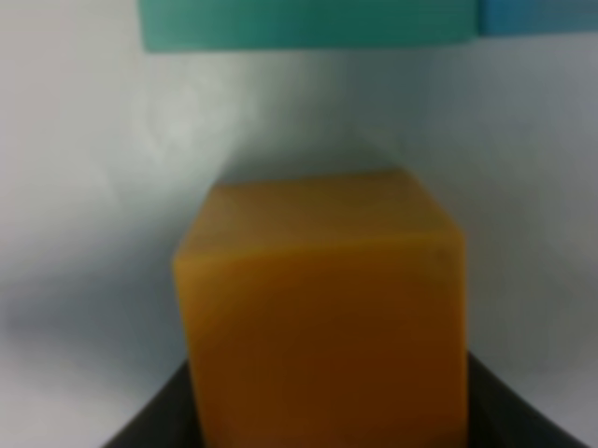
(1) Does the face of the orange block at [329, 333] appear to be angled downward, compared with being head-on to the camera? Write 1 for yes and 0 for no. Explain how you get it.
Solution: Normal (right, down, forward): [0.01, 0.33, -0.95]
Result: 1
